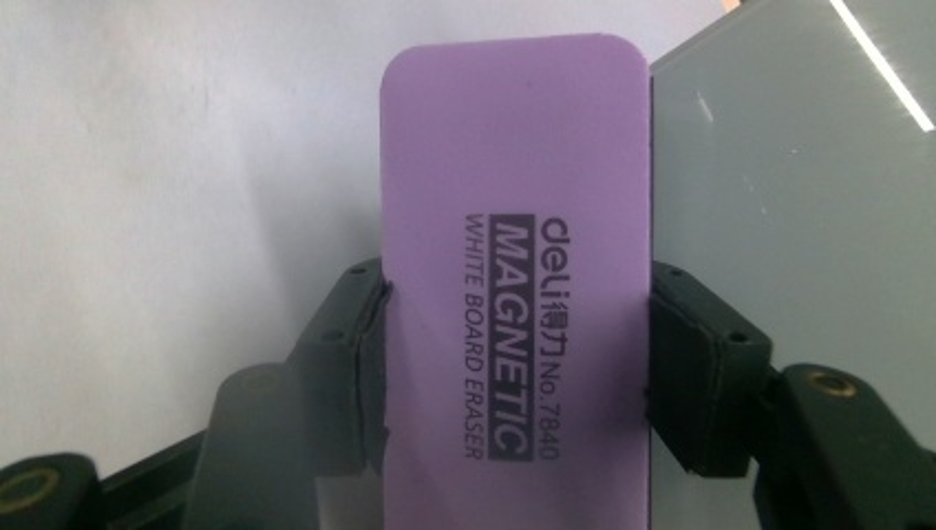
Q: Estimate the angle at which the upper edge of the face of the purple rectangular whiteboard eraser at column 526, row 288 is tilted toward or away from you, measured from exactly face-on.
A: Toward by 3 deg.
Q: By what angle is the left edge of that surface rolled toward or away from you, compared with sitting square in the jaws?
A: Away by 7 deg.
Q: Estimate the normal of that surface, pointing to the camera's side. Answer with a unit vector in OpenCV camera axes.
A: x=-0.12, y=0.00, z=-0.99
